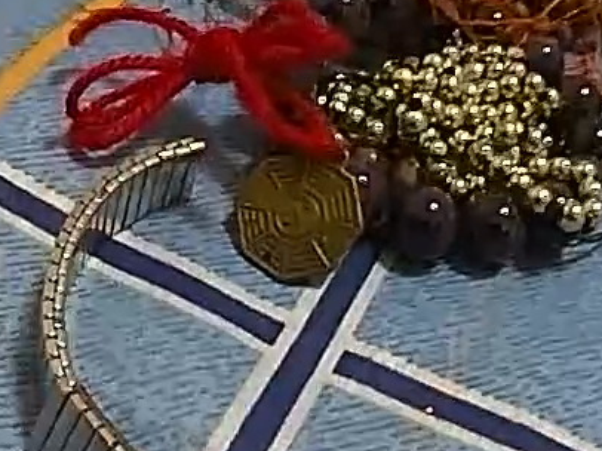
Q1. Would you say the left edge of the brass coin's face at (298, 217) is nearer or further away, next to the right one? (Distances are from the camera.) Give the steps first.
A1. Normal (right, down, forward): (-0.19, -0.23, -0.96)
Result: Further away.

